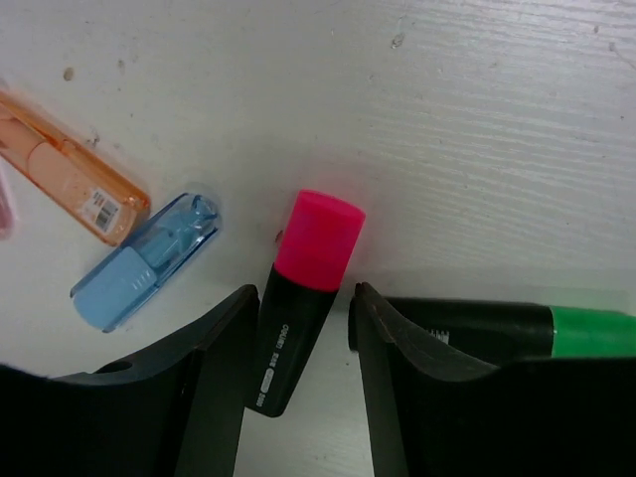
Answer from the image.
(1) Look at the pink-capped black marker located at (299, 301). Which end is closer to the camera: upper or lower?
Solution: upper
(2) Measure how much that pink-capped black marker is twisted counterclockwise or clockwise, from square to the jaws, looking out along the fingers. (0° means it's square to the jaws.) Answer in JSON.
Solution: {"direction": "clockwise", "degrees": 20}
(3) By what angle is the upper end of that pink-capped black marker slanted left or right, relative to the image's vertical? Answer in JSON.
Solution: {"direction": "right", "degrees": 18}
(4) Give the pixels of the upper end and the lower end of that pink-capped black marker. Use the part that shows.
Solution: (333, 196) and (263, 414)
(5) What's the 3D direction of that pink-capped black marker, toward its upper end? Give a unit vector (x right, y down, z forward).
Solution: [0.28, -0.89, -0.36]
